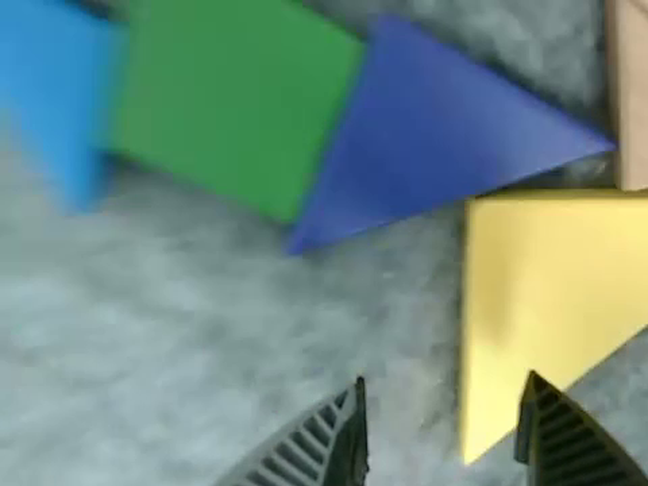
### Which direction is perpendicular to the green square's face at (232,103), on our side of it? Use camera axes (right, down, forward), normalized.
(-0.07, 0.37, -0.93)

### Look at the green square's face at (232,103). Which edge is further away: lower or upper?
lower

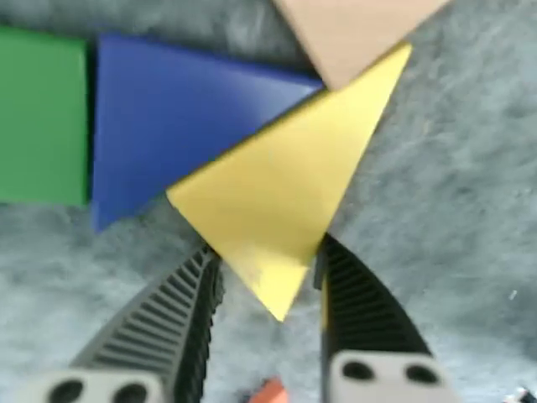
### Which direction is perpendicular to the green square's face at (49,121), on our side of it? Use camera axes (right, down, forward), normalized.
(0.25, 0.51, -0.82)

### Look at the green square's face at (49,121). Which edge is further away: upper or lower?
lower

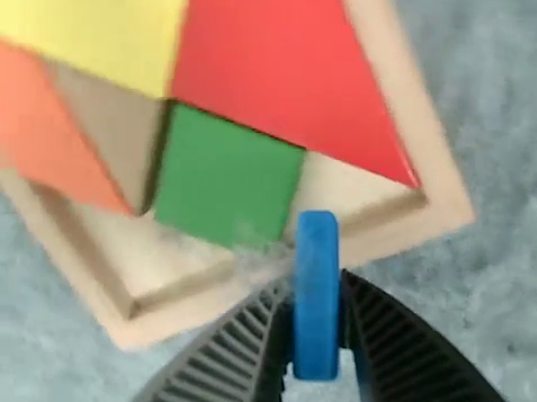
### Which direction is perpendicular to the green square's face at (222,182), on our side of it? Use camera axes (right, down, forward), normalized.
(-0.29, 0.34, -0.89)

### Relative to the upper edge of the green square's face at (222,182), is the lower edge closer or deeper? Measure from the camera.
deeper

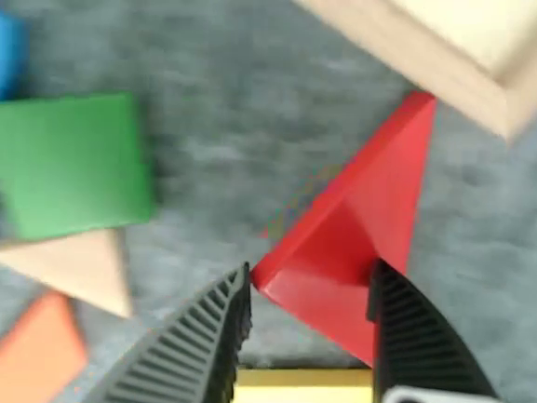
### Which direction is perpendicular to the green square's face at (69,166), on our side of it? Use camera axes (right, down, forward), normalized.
(0.08, 0.34, -0.94)

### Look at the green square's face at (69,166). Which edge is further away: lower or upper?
lower

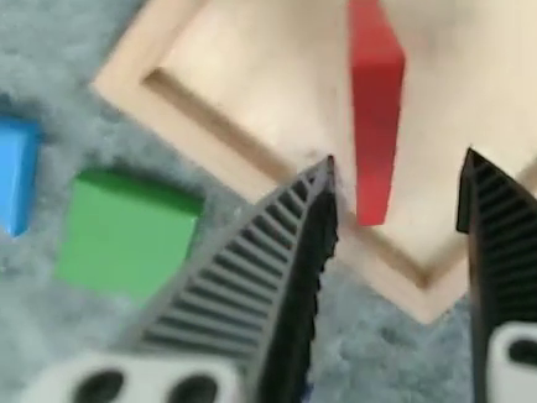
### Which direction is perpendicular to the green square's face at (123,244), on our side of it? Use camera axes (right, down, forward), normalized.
(-0.16, 0.46, -0.87)

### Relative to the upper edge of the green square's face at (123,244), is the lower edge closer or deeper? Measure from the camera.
deeper

